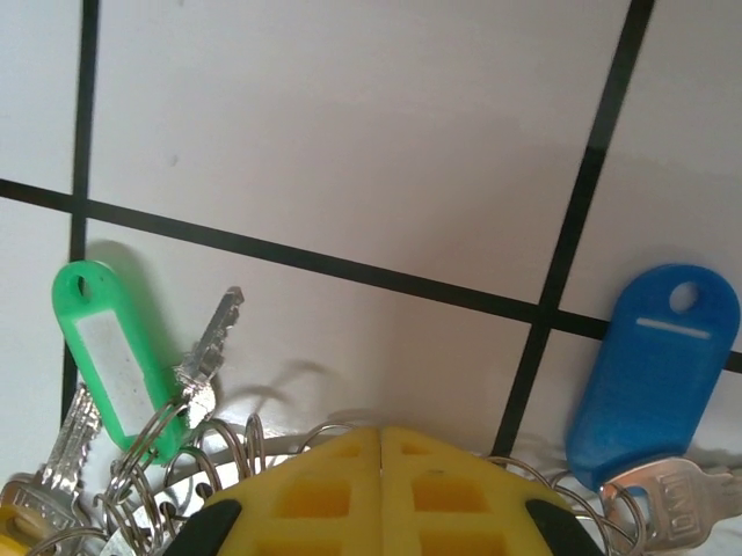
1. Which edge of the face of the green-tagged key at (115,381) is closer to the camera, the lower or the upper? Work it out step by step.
Normal (right, down, forward): x=-0.02, y=0.17, z=-0.98
Result: Upper
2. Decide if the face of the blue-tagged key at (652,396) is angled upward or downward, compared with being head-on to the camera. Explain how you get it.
Normal (right, down, forward): x=-0.18, y=0.23, z=-0.96
Result: Down
